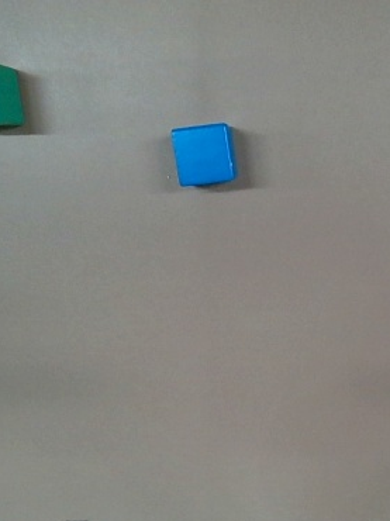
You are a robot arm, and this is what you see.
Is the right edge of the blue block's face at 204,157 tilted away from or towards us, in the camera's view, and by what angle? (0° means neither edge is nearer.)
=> 10 degrees towards
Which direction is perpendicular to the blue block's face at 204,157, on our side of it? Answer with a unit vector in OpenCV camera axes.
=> (-0.20, 0.20, -0.96)
